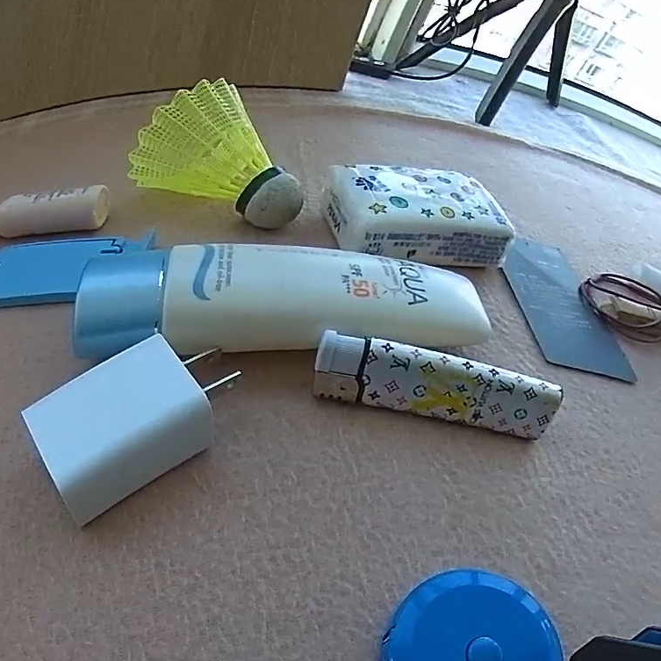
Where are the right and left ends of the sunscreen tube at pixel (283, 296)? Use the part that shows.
(493, 317) and (73, 304)
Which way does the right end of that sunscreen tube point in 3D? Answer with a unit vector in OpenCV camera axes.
x=0.97, y=0.07, z=0.24
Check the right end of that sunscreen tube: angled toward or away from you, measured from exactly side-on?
Away.
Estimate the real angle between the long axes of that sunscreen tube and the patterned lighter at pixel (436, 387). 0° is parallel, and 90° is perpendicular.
14 degrees.
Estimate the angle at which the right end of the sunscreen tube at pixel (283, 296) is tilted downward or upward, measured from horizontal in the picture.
Down by 2 degrees.
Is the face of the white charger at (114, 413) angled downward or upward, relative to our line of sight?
Up.
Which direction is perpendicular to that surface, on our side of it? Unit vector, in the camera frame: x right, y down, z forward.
x=0.17, y=-0.71, z=-0.68
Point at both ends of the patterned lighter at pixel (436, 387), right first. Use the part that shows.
(558, 418) and (314, 363)
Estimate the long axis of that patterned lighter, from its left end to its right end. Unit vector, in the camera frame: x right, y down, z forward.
x=0.98, y=0.21, z=0.04
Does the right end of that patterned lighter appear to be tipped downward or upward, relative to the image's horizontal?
Down.
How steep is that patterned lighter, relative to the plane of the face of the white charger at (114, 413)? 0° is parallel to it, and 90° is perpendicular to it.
0 degrees.
